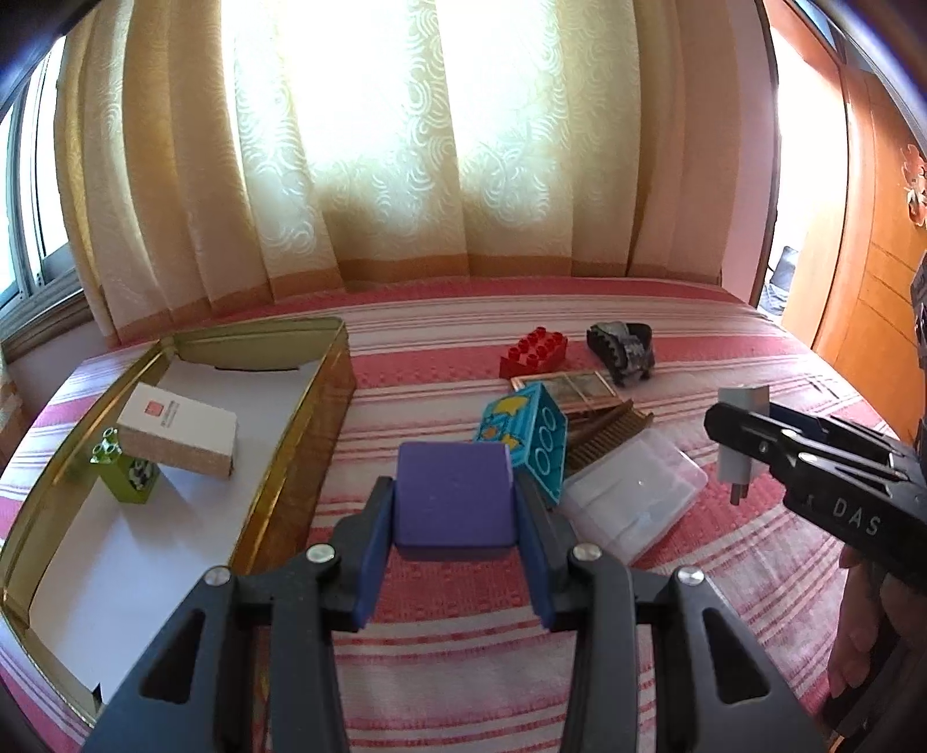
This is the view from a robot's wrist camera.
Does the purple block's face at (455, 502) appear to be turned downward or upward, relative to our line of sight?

Up

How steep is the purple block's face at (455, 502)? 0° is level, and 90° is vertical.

13°

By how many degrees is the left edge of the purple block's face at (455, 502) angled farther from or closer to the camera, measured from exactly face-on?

Closer by 1°

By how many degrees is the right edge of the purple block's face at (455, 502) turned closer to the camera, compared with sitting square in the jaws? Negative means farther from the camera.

0

